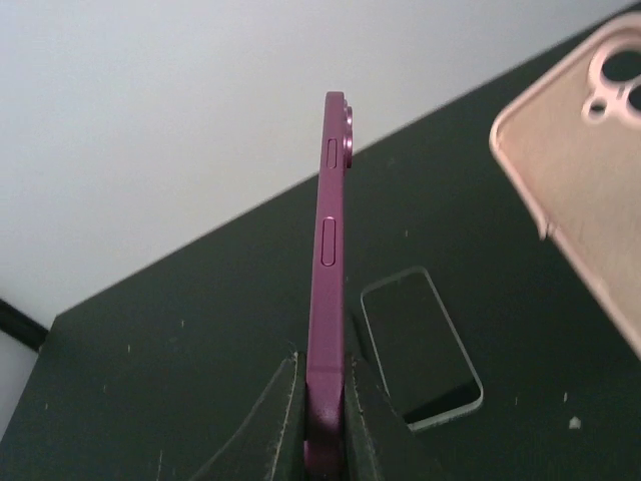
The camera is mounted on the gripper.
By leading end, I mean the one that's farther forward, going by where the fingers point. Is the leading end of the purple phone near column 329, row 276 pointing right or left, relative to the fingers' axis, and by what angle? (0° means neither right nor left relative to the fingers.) right by 2°
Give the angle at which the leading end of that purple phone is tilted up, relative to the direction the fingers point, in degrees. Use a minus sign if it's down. 22
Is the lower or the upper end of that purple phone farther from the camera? upper
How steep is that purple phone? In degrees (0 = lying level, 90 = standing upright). 5°
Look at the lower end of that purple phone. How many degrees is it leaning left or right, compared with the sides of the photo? left by 2°
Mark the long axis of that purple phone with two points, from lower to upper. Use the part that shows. column 321, row 474 and column 336, row 92
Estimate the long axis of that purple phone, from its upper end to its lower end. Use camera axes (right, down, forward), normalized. [-0.05, 0.74, -0.67]
